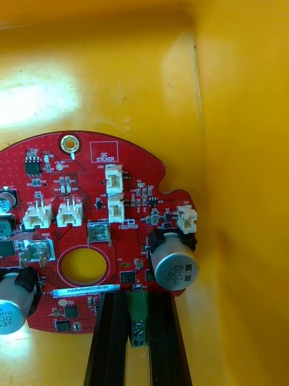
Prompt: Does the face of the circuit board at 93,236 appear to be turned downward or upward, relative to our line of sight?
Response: down

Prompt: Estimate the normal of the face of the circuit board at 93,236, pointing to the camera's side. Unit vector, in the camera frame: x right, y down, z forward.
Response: [0.14, 0.29, -0.95]

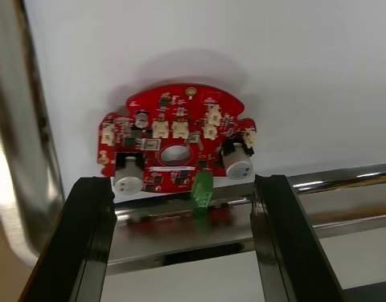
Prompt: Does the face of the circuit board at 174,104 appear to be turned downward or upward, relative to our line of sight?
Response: down

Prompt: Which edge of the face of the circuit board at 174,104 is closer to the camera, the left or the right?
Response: left

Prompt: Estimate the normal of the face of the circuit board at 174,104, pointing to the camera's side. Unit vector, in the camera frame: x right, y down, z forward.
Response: [0.17, 0.75, -0.64]

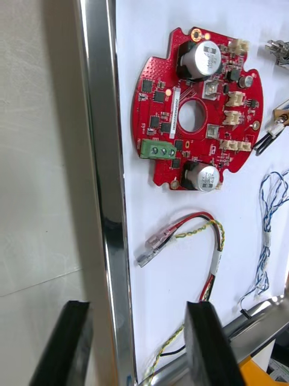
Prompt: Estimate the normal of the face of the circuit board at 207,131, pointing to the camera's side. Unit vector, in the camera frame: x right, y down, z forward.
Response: [0.34, 0.35, -0.87]

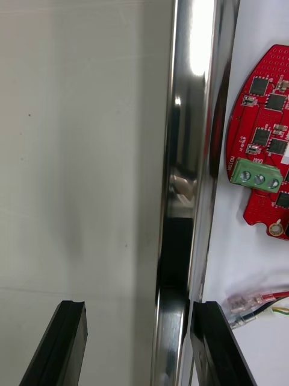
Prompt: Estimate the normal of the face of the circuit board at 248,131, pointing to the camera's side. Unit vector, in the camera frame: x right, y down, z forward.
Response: [-0.19, 0.26, -0.95]

